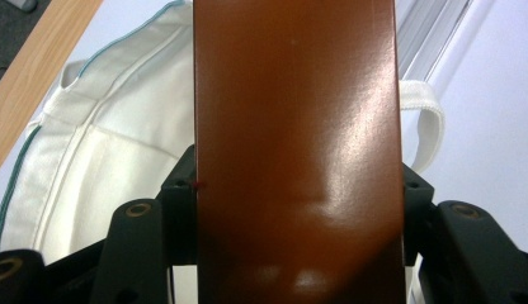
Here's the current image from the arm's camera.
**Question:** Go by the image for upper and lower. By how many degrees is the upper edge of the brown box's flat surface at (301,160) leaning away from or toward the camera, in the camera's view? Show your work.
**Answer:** Normal (right, down, forward): x=-0.02, y=-0.04, z=-1.00
Result: 1 deg away

